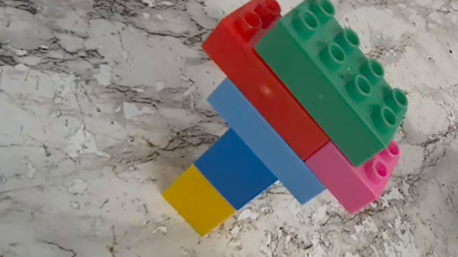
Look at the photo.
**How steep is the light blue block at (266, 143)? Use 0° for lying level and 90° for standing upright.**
5°

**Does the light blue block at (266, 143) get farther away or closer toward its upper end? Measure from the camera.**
closer

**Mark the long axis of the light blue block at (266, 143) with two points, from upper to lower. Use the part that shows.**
(217, 87) and (315, 199)

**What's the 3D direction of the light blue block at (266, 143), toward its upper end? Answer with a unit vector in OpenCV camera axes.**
[-0.68, -0.73, -0.11]

